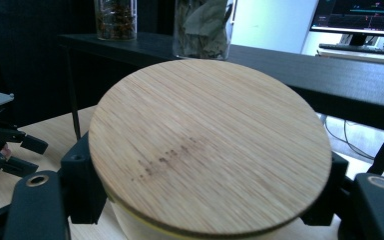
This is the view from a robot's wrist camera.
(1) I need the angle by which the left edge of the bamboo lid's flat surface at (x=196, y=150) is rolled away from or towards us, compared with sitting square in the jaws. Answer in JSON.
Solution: {"direction": "away", "degrees": 1}
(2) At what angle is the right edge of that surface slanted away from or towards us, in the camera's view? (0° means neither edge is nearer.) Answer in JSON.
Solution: {"direction": "away", "degrees": 5}
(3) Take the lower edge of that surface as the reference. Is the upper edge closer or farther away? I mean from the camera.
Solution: farther away
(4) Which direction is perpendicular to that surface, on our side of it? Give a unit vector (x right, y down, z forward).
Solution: [0.05, -0.73, -0.68]
